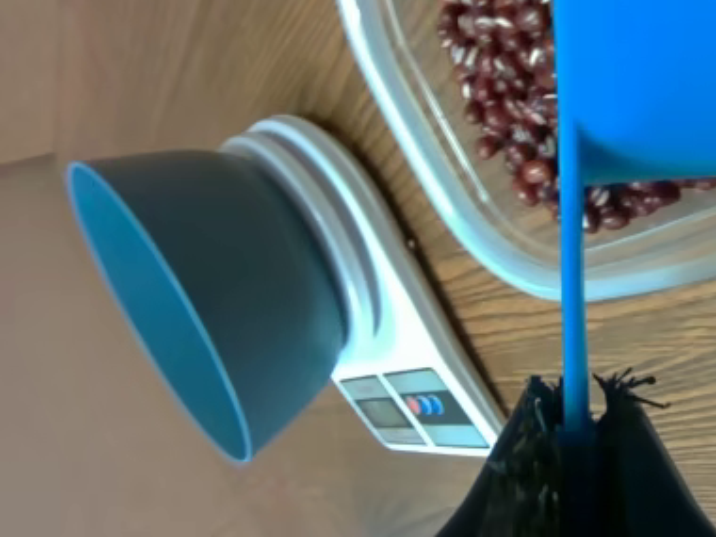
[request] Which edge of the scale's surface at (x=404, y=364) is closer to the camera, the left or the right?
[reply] right
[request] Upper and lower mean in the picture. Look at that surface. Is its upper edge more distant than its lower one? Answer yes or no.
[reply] no
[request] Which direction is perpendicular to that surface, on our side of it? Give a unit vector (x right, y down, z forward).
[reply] [-0.77, 0.51, -0.39]
